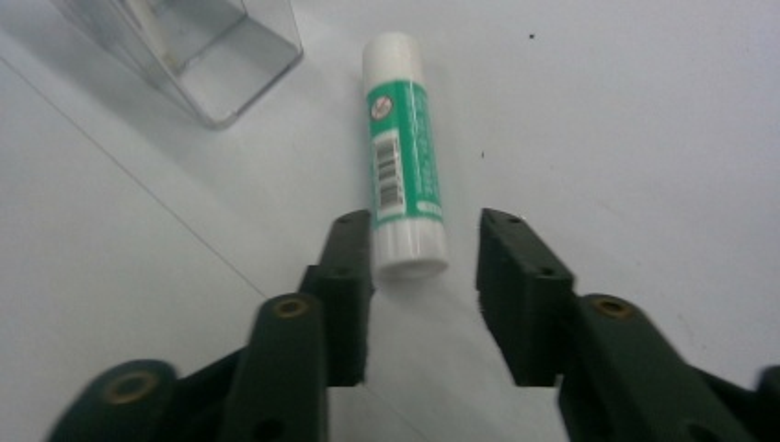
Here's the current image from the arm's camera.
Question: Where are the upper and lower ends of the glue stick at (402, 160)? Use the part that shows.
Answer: (389, 33) and (414, 277)

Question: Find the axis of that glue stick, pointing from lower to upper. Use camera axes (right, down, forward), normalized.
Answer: [-0.08, -0.95, 0.31]

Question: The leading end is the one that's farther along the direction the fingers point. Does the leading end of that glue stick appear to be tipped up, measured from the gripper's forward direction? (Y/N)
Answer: Y

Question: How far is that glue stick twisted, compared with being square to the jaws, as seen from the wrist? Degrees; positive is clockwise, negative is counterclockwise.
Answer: -6

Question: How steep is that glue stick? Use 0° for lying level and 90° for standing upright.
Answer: 5 deg.

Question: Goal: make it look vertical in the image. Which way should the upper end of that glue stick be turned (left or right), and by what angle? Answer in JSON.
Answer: {"turn": "right", "degrees": 6}

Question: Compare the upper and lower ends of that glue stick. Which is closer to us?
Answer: The lower end.

